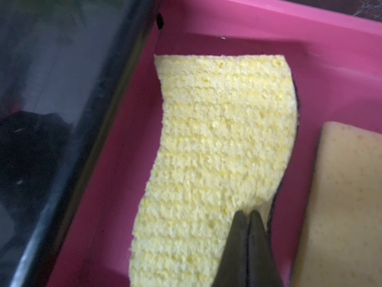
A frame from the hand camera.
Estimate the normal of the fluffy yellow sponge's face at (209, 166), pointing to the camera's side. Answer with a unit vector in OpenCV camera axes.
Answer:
[-0.38, -0.06, -0.92]
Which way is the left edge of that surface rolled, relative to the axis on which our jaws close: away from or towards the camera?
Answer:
Away from the camera
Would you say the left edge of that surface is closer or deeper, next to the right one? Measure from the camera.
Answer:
Deeper
